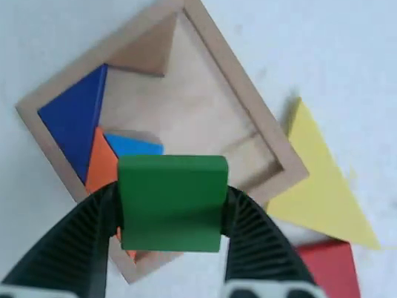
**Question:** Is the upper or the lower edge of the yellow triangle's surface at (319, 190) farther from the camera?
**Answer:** lower

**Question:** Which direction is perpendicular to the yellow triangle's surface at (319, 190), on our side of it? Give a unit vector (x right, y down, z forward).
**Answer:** (0.07, 0.10, -0.99)

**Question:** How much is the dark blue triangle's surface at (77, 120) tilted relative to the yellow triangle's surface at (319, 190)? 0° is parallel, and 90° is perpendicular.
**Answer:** 2°

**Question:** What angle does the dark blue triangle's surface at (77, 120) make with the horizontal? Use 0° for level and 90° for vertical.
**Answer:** 2°

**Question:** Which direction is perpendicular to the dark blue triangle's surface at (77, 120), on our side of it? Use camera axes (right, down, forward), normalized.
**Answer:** (0.03, 0.10, -0.99)

